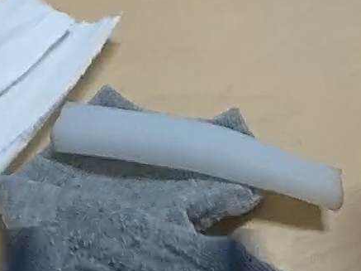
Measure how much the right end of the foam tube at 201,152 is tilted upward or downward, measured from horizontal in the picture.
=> Downward by 13 degrees.
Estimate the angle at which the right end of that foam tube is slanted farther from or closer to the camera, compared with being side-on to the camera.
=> Farther from the camera by 3 degrees.
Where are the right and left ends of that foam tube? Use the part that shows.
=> 346,185 and 55,117
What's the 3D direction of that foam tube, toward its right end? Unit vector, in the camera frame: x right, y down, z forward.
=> x=0.97, y=0.23, z=0.01
